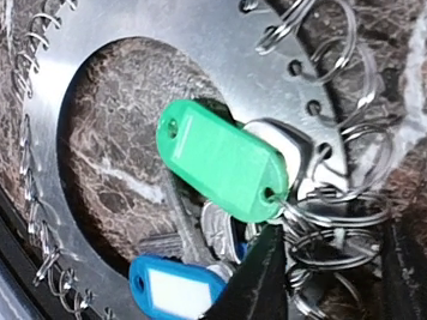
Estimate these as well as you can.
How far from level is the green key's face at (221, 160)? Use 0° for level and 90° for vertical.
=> 4 deg
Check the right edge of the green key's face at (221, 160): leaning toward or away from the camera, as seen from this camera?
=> toward
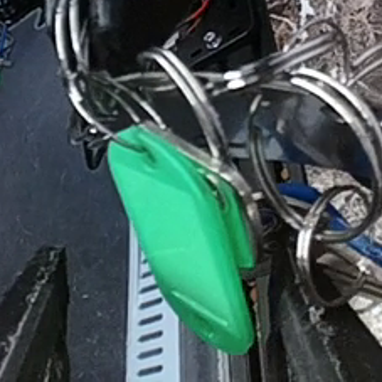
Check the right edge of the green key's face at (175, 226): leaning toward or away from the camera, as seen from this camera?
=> toward
